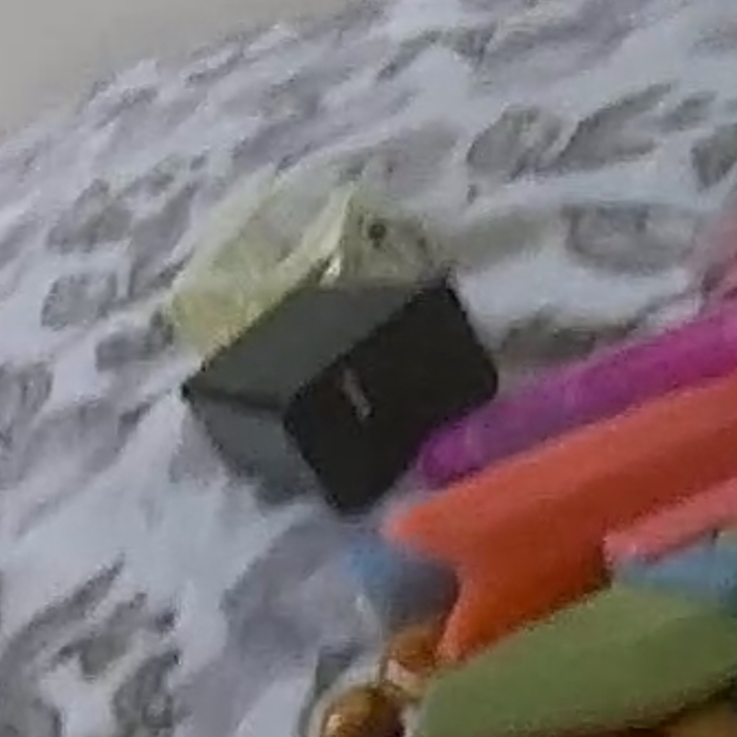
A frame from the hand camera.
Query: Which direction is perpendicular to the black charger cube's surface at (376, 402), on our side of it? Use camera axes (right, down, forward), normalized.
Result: (0.52, 0.09, -0.85)
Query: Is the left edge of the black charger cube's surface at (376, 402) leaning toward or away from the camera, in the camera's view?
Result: toward
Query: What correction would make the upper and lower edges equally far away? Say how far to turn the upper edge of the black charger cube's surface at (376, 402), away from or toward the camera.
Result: turn it 7° away from the camera
